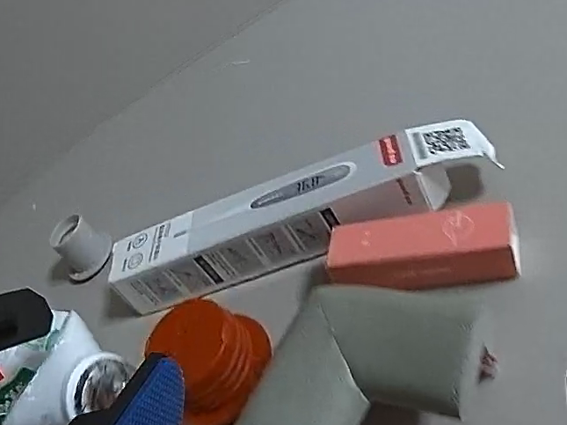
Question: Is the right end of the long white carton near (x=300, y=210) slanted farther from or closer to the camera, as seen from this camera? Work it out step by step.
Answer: Ends: right (x=489, y=132); left (x=112, y=292)
Axis, left to right (right, down, forward): [0.88, -0.38, -0.29]
Result: Closer to the camera

